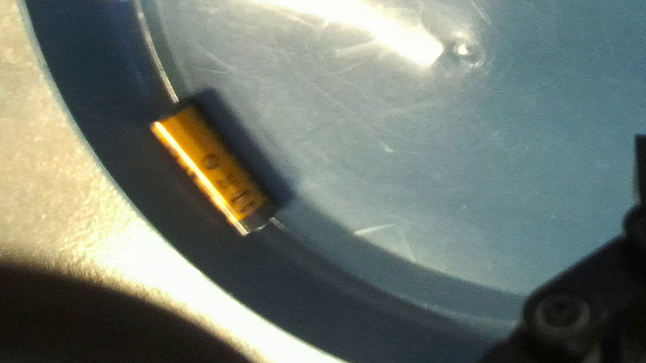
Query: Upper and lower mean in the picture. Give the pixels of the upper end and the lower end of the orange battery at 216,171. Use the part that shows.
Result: 170,113 and 261,227
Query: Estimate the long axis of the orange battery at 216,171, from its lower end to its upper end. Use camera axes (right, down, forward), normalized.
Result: (-0.56, -0.79, -0.26)
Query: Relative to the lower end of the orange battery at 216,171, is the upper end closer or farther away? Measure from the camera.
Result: closer
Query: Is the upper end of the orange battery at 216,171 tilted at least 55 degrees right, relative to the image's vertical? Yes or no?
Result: no
